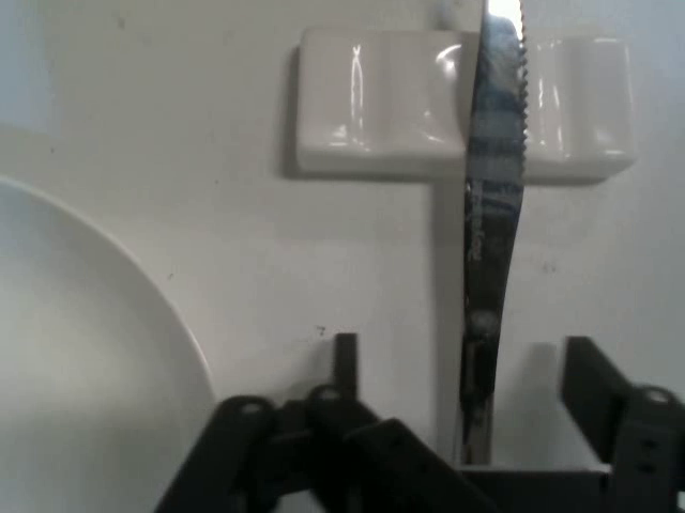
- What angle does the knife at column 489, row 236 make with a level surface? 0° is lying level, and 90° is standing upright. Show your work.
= Ends: lower column 472, row 464; upper column 508, row 0
Axis, upper to lower (right, down, forward): x=-0.07, y=1.00, z=0.02
Up: x=0.06, y=-0.13, z=-0.99
Result: 9°
